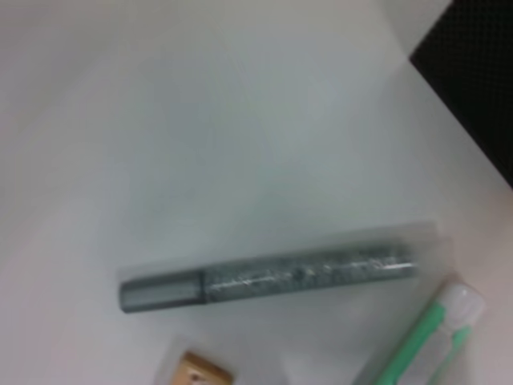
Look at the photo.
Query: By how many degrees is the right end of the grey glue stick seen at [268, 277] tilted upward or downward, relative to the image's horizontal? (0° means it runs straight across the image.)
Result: 8° up
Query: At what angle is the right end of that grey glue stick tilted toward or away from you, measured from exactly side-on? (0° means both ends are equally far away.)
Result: 3° toward
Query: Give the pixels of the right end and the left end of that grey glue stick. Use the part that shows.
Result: [416, 256] and [119, 299]
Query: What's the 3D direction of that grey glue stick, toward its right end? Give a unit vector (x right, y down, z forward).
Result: (0.99, -0.15, -0.04)
